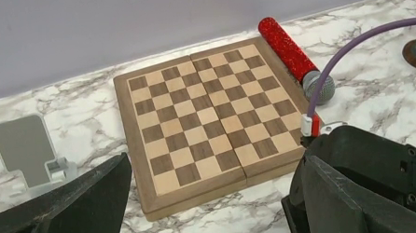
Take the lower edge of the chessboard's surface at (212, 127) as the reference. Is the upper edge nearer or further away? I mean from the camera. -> further away
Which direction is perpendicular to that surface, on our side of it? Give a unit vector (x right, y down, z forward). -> [-0.11, -0.67, -0.74]
